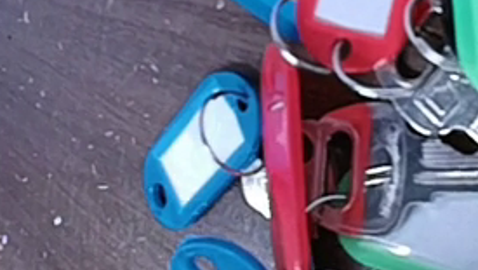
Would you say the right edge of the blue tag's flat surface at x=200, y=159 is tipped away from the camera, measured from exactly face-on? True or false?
false
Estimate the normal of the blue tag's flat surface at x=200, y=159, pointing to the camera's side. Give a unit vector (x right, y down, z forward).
x=-0.73, y=0.09, z=-0.68
